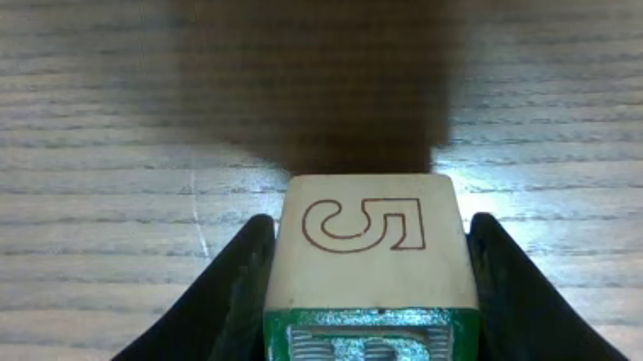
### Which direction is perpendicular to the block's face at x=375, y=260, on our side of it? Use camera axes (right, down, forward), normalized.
x=-0.11, y=-0.79, z=-0.60

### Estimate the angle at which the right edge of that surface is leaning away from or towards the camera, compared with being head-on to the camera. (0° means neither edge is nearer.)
Towards the camera by 5°

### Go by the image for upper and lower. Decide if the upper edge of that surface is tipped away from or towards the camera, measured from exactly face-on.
Away from the camera

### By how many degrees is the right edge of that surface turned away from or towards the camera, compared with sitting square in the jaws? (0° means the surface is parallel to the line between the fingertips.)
Towards the camera by 5°

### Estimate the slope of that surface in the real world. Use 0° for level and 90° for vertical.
82°

